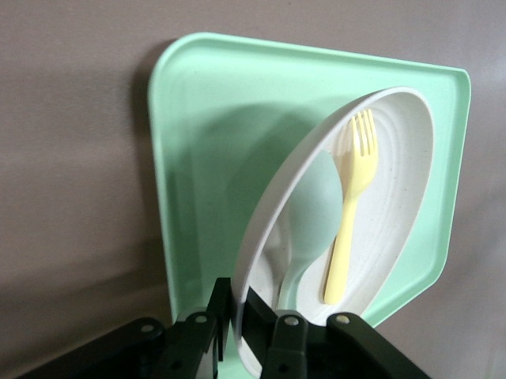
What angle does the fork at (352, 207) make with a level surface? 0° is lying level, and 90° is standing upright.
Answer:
11°
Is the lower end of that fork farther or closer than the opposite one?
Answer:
farther
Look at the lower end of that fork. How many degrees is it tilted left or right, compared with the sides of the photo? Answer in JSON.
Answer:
{"direction": "left", "degrees": 13}
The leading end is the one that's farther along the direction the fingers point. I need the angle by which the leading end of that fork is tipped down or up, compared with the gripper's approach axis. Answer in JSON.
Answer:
{"direction": "down", "degrees": 71}
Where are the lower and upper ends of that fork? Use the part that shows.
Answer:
(330, 304) and (373, 109)
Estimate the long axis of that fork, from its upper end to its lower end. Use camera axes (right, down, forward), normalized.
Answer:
x=-0.07, y=0.92, z=0.40
